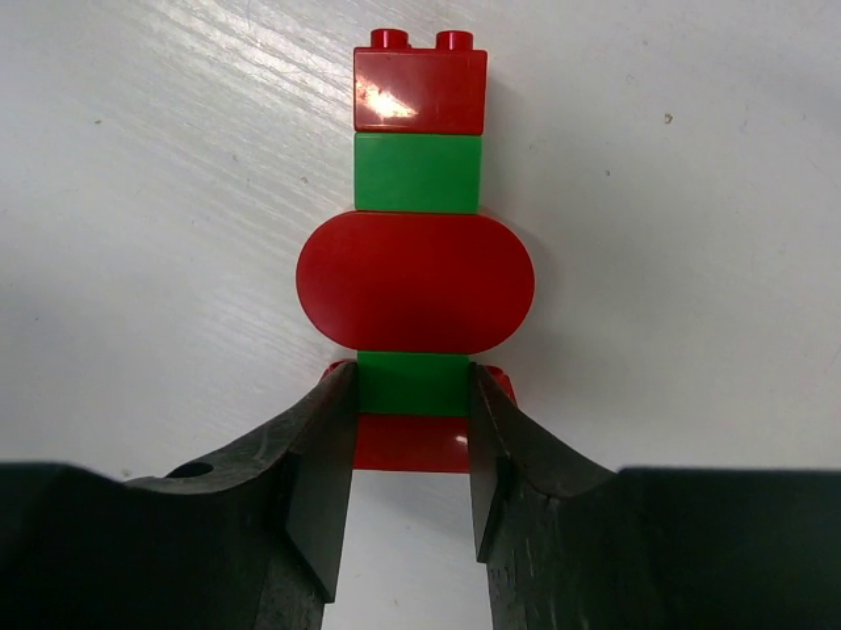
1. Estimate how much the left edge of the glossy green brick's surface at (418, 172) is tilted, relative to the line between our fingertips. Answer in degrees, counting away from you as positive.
1
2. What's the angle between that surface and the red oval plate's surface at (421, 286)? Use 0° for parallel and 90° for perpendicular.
1°
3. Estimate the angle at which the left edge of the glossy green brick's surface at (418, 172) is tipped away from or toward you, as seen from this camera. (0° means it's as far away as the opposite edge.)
2° away
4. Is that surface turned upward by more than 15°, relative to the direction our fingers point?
yes
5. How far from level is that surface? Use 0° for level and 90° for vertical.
1°
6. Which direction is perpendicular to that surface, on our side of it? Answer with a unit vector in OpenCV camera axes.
(-0.04, 0.30, -0.95)
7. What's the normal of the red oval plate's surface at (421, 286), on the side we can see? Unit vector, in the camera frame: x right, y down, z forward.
(-0.05, 0.30, -0.95)
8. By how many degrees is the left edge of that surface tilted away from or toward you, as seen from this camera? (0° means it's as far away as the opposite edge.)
3° away
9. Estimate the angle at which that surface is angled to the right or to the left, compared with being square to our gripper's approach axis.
1° left
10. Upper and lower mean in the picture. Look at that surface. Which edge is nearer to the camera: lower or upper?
upper
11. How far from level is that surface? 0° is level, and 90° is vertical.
1°
